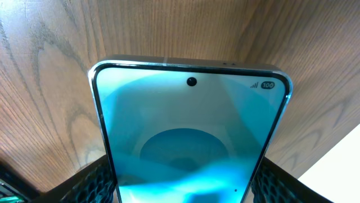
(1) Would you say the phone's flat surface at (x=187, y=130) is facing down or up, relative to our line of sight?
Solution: down
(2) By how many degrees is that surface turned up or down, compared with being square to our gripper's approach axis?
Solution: 3° down
